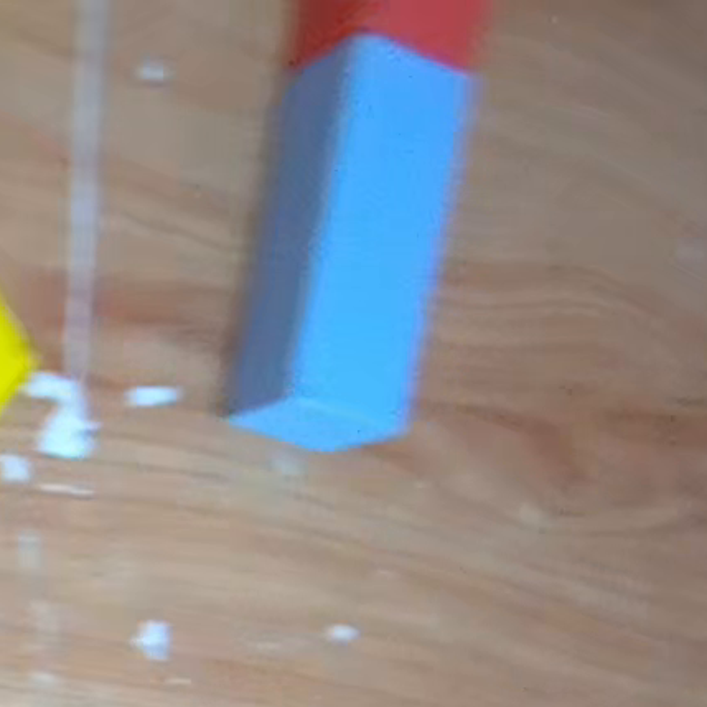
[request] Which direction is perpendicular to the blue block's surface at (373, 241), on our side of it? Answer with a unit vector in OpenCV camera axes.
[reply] (0.75, -0.20, -0.63)
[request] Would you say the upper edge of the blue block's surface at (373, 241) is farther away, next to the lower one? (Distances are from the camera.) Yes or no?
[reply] yes
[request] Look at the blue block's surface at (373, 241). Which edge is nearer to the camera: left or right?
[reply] left
